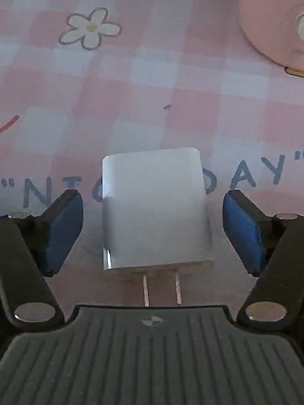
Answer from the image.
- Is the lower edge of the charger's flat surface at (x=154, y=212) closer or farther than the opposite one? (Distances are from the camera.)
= closer
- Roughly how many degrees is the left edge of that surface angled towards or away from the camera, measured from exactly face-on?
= 4 degrees away
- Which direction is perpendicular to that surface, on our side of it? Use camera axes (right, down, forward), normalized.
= (-0.07, -0.35, -0.93)
